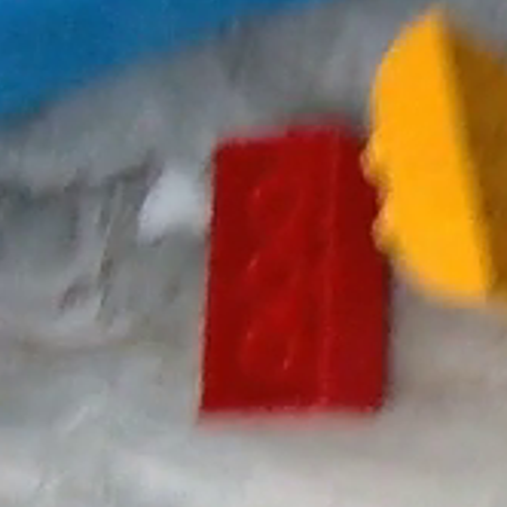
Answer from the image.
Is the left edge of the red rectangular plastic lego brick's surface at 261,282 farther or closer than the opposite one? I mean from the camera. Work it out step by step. Normal (right, down, forward): (-0.60, -0.22, -0.77)
Result: farther
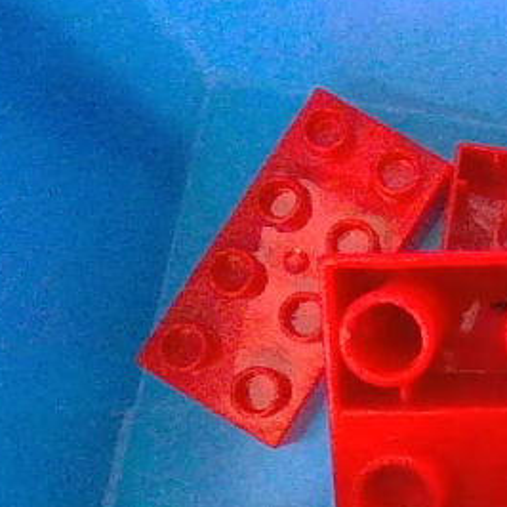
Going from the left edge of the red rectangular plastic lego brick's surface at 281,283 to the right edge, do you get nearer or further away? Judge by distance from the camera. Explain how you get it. Normal (right, down, forward): (-0.29, -0.13, -0.95)
Result: nearer
